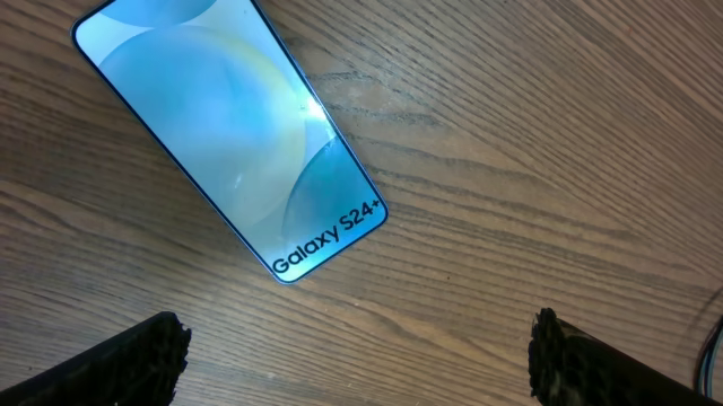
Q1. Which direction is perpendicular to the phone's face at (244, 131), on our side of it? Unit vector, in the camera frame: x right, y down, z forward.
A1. (0.20, 0.32, -0.93)

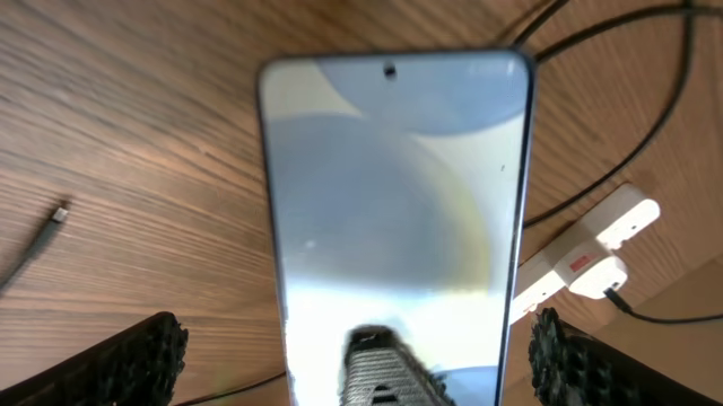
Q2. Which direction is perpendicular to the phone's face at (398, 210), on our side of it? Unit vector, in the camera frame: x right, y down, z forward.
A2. (-0.08, 0.32, -0.94)

